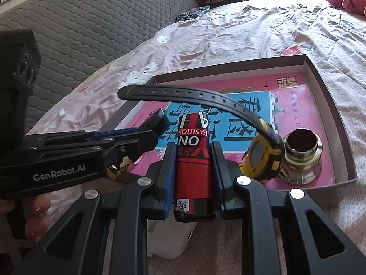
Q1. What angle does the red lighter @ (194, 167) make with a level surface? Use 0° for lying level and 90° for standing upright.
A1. 11 degrees

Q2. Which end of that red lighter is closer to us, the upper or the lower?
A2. lower

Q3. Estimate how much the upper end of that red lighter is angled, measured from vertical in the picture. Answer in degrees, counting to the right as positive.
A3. -1

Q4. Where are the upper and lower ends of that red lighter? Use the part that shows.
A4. (193, 112) and (195, 222)

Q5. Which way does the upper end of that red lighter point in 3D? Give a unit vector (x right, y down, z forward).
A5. [0.03, -0.84, 0.54]

